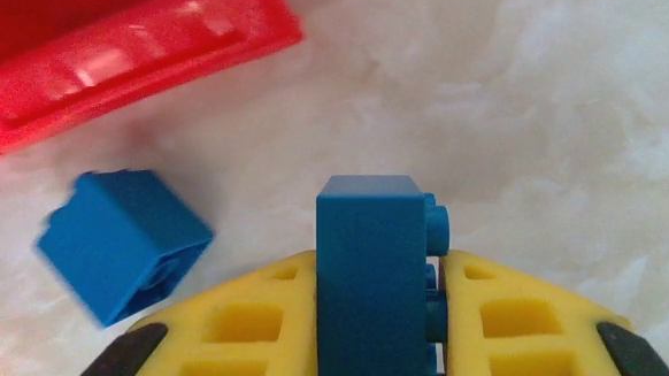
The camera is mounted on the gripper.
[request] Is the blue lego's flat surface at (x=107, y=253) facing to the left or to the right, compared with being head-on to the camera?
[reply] to the left
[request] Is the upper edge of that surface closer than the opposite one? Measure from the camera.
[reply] yes
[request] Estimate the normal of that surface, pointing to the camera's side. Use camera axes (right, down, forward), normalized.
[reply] [-0.29, 0.08, -0.95]
